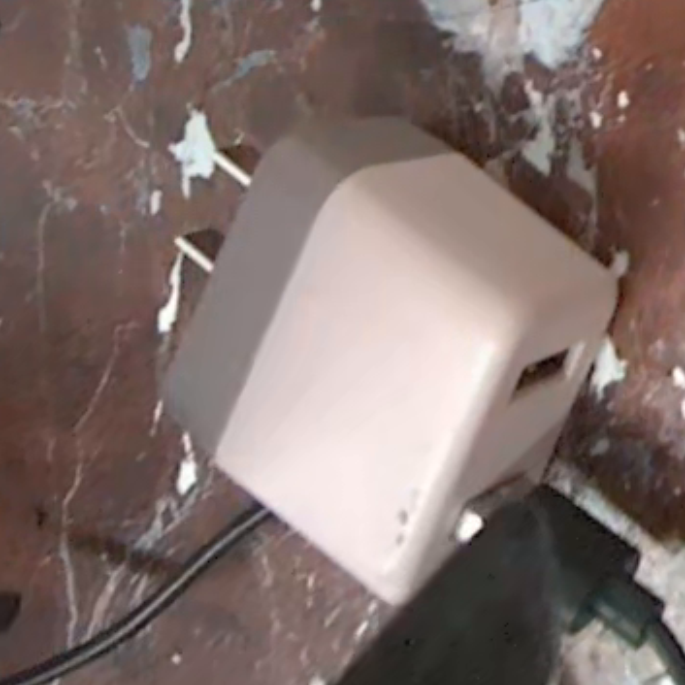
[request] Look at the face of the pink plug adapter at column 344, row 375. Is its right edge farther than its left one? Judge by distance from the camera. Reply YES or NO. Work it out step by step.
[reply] Normal (right, down, forward): [-0.66, 0.16, -0.73]
Result: NO
